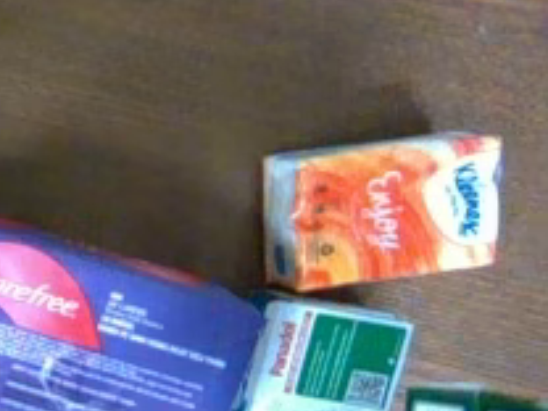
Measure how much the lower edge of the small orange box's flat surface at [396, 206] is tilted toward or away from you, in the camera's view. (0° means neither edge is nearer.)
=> 6° away from me
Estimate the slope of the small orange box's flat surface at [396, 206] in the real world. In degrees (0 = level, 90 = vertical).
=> 2°
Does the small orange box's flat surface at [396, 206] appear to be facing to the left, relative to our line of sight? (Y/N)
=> N
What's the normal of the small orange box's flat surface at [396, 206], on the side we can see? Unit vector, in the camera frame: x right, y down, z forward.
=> [0.51, 0.08, -0.86]
